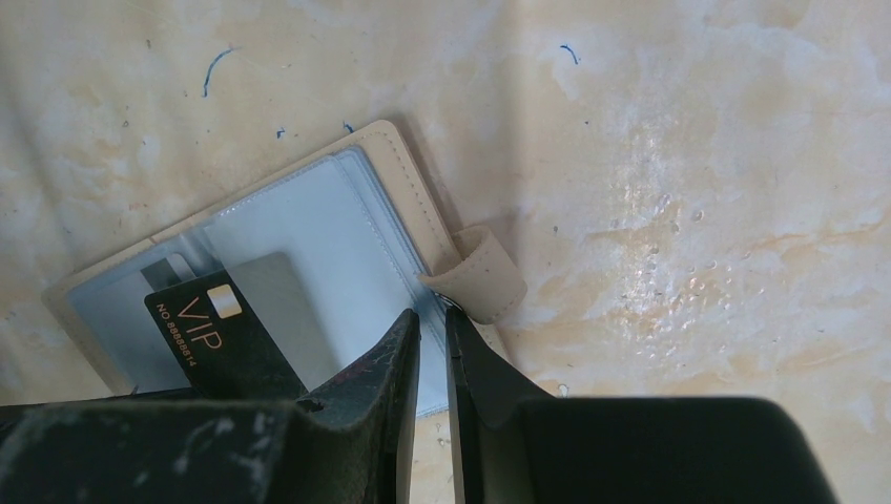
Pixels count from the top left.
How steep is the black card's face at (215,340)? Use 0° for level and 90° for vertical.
9°

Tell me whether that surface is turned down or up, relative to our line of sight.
down

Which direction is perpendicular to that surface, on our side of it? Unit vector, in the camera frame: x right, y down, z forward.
[-0.03, 0.26, -0.97]

